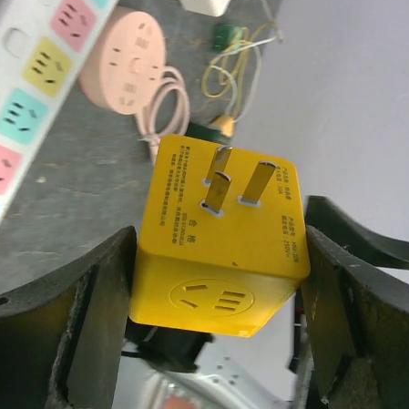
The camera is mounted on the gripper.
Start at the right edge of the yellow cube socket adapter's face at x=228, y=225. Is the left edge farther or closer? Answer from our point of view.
Closer.
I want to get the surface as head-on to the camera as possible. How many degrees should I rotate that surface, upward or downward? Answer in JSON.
{"turn": "down", "degrees": 34}
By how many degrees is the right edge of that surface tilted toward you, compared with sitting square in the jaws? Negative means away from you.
-15
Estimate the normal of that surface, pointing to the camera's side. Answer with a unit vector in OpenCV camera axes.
[0.22, -0.58, -0.79]
